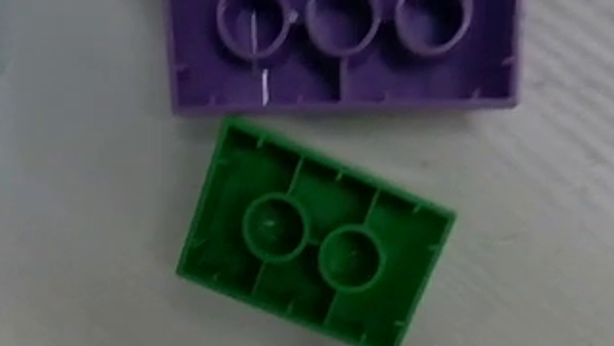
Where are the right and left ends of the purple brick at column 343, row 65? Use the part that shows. column 519, row 64 and column 168, row 67
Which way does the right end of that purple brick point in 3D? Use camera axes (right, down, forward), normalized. [1.00, -0.01, -0.08]
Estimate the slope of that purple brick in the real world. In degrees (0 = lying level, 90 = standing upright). 1 degree
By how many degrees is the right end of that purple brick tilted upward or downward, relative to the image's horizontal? 0 degrees
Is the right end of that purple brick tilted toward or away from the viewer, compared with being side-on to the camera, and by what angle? 2 degrees toward
